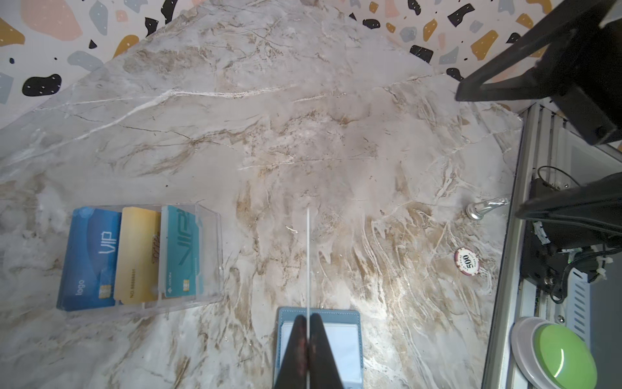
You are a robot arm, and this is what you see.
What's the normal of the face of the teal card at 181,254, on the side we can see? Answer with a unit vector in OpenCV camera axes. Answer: x=0.95, y=-0.26, z=-0.16
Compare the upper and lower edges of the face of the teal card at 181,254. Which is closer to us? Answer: Lower
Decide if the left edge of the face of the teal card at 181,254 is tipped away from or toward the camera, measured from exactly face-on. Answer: Toward
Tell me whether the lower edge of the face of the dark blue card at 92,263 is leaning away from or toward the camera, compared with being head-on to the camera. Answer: Toward
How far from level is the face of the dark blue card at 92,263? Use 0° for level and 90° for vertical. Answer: 45°
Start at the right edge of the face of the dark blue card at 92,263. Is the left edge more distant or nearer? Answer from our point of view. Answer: Nearer
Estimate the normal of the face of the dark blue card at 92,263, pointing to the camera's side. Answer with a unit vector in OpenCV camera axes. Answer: x=0.81, y=-0.36, z=-0.47
